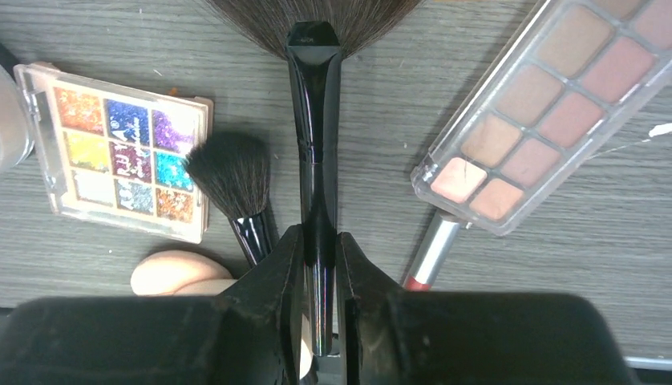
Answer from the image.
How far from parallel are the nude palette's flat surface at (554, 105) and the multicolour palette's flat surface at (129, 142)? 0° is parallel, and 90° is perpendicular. 3°
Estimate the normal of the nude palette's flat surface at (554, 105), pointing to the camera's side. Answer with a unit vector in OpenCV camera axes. (-0.04, 0.51, -0.86)
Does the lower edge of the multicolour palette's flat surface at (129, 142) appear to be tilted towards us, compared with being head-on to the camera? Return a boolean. false
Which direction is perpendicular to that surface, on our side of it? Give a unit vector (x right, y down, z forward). (-0.01, 0.55, -0.83)
